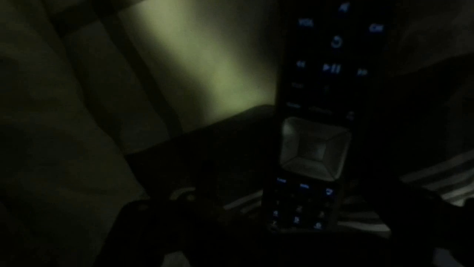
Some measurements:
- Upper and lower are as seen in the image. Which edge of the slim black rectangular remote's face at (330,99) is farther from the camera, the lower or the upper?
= lower
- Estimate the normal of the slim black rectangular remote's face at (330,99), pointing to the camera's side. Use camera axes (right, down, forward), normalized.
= [-0.37, 0.42, -0.83]
